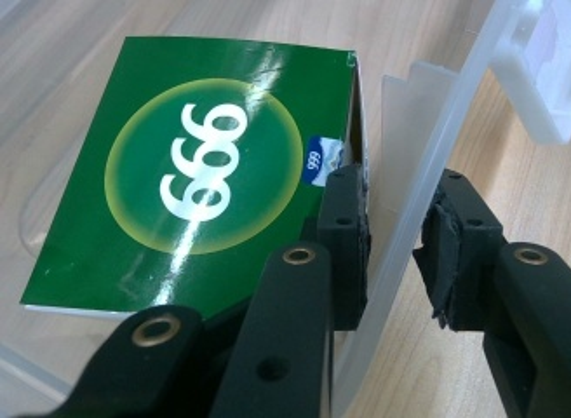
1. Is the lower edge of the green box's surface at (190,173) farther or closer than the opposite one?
closer
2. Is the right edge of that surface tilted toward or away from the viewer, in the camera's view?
toward the viewer
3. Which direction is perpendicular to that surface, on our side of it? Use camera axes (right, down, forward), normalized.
x=-0.19, y=-0.33, z=-0.92
